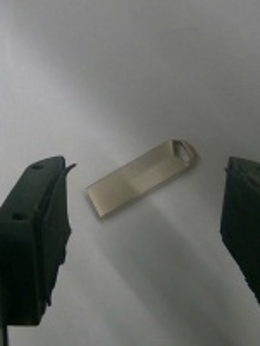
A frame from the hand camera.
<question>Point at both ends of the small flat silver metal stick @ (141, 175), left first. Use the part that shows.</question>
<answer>(91, 205) and (192, 146)</answer>
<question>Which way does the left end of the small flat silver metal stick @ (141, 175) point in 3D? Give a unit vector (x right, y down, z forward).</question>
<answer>[-0.86, 0.50, -0.06]</answer>
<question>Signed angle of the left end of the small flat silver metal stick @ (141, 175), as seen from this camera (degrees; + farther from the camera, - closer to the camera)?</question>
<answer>-5</answer>
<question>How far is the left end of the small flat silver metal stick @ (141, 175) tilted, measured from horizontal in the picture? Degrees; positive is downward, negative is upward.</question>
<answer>30</answer>
